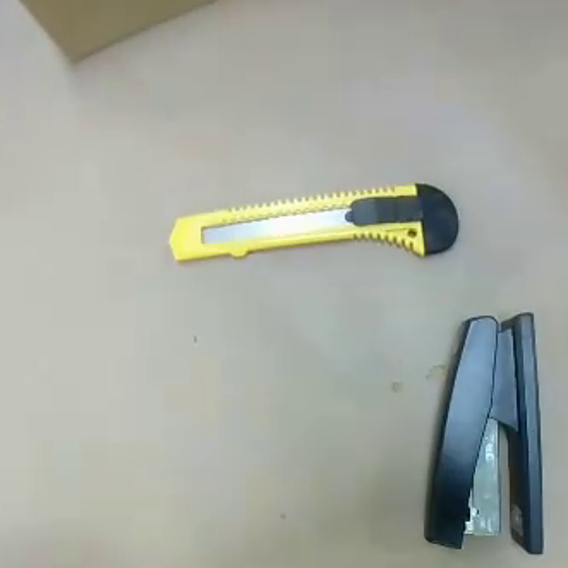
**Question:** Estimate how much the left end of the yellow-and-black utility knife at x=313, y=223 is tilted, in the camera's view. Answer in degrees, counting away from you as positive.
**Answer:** 3

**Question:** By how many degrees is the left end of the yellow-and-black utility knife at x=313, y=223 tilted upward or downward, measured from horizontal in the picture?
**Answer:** downward by 6°

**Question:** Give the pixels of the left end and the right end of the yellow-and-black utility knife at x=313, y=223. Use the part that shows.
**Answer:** x=170, y=241 and x=457, y=212

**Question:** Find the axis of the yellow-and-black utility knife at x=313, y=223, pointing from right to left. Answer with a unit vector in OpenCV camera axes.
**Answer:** (-0.99, 0.10, 0.11)

